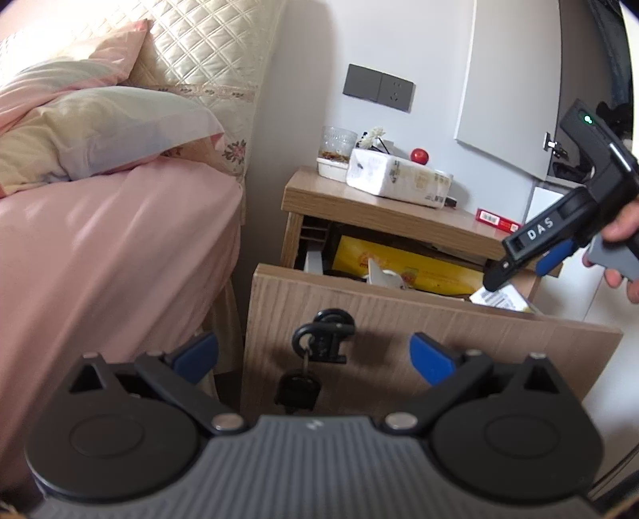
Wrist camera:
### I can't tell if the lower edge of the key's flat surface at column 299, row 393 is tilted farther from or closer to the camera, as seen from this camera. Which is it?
farther

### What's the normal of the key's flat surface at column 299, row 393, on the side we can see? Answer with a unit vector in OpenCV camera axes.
(0.04, 0.29, -0.96)

